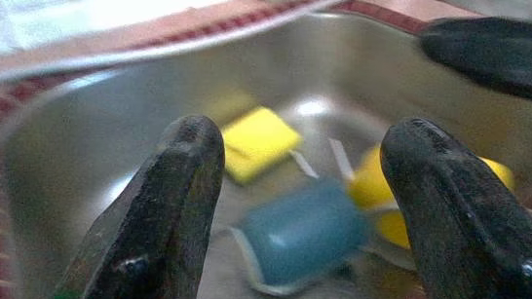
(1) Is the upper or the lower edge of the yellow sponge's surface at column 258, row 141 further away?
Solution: Upper
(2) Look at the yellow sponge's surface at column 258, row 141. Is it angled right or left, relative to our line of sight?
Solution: Right
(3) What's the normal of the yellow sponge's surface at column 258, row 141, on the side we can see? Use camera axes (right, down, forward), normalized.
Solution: x=0.13, y=-0.56, z=-0.82
